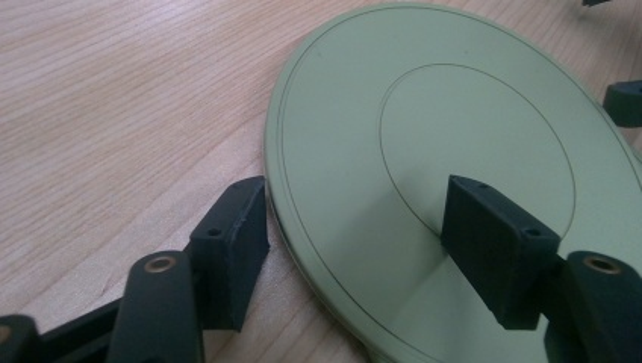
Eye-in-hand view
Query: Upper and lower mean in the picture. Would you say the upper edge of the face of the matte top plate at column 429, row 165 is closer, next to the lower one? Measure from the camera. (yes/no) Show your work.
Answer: Normal (right, down, forward): [0.21, -0.38, -0.90]
Result: no
